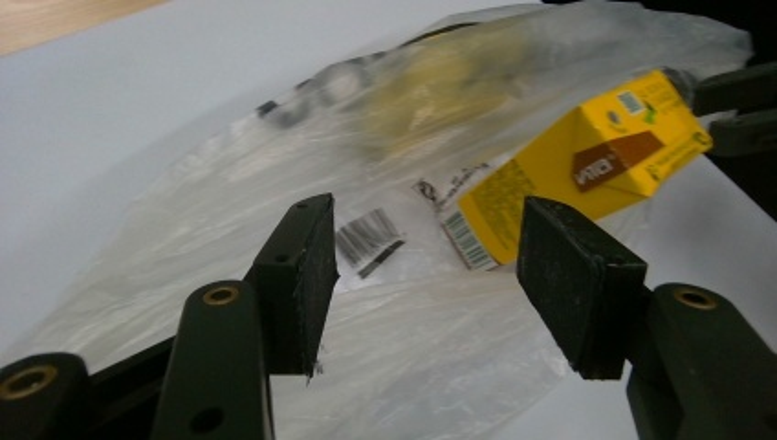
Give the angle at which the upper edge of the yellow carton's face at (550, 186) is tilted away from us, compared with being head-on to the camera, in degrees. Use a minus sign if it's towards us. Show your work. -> Normal (right, down, forward): [-0.73, 0.44, -0.53]
Result: -26
